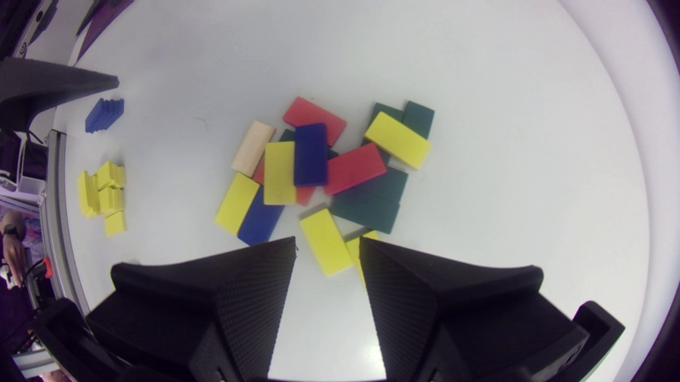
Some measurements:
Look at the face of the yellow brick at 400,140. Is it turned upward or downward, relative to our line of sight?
up
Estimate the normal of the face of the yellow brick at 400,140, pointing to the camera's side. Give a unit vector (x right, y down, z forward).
x=-0.07, y=-0.08, z=-0.99
